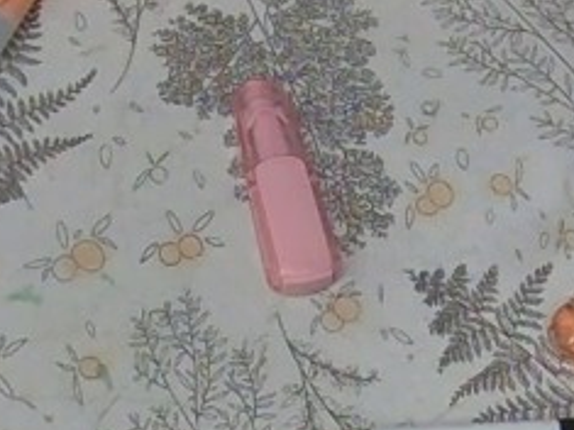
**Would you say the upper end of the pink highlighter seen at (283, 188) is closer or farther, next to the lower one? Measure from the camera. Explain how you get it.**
Ends: upper (255, 78); lower (309, 293)
Axis, lower to upper (right, down, forward): x=-0.21, y=-0.83, z=0.52
Result: farther

